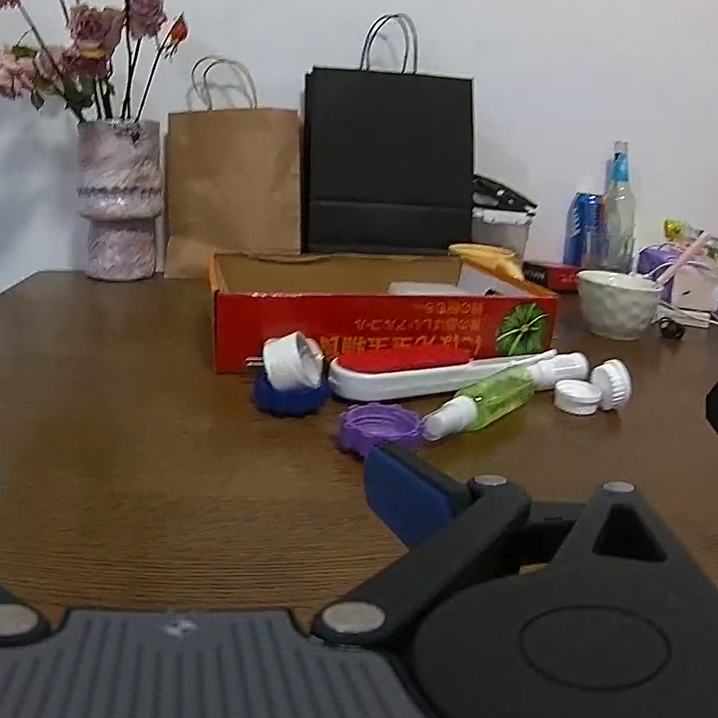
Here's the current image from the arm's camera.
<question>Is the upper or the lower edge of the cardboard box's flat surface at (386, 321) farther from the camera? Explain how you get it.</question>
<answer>Normal (right, down, forward): x=0.25, y=0.35, z=-0.90
Result: lower</answer>
